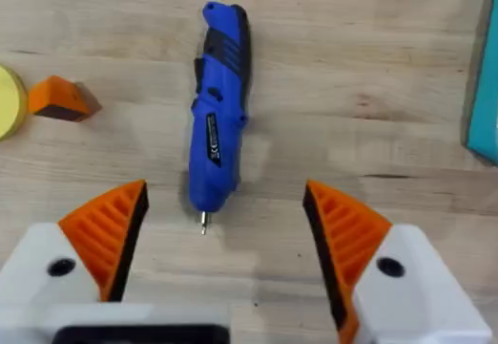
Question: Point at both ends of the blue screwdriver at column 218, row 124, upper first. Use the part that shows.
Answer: column 234, row 4 and column 202, row 234

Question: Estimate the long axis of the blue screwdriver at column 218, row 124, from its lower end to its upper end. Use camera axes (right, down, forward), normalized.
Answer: x=0.14, y=-0.99, z=-0.01

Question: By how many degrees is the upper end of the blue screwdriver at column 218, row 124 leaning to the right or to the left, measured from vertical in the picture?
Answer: right by 8 degrees

